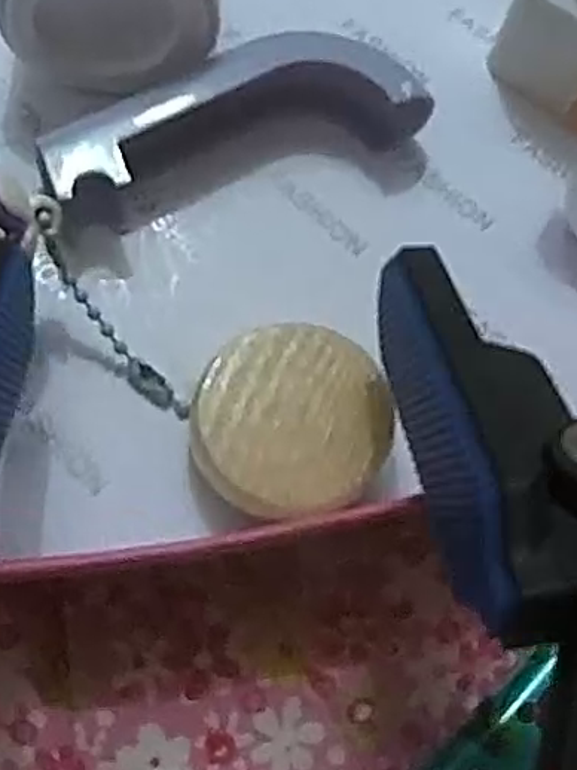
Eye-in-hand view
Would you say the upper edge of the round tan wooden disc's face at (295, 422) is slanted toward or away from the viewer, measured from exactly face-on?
Away from the viewer
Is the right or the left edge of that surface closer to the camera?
The left edge
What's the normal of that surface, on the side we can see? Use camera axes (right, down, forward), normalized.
(0.14, -0.29, -0.95)
